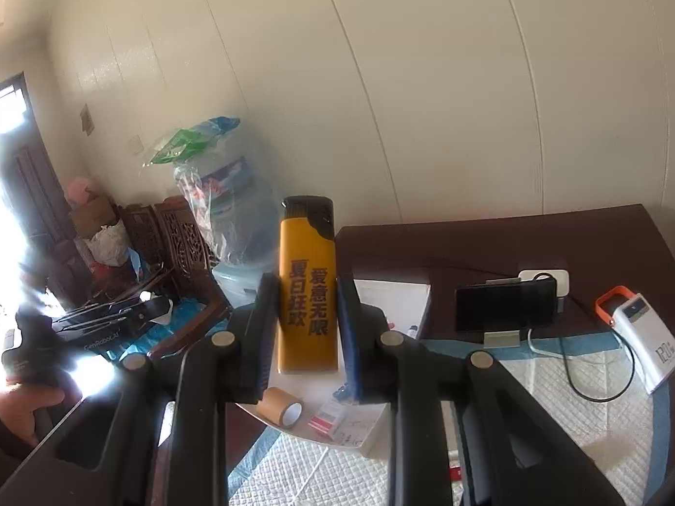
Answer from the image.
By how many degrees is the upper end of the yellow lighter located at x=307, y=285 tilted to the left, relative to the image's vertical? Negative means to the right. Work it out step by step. Ends: upper x=308, y=195; lower x=305, y=373
Result: -1
